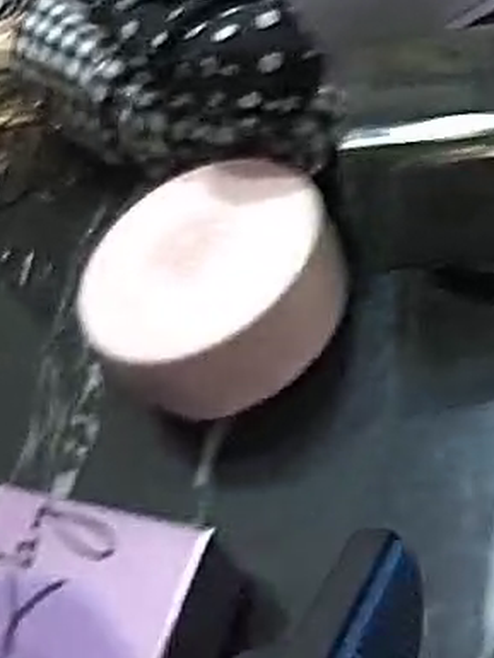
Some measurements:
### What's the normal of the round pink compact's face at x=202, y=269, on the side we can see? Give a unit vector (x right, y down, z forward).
x=-0.42, y=-0.61, z=-0.67

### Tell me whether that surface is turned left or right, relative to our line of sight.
left

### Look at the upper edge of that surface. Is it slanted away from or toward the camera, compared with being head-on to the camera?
away

